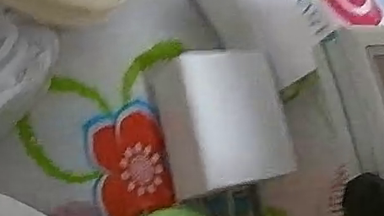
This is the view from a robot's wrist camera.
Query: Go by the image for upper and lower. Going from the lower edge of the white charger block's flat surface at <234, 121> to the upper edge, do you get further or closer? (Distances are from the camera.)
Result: Further.
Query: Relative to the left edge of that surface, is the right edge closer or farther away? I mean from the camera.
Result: Farther away.
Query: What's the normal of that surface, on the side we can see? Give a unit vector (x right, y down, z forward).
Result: x=0.45, y=-0.31, z=-0.83
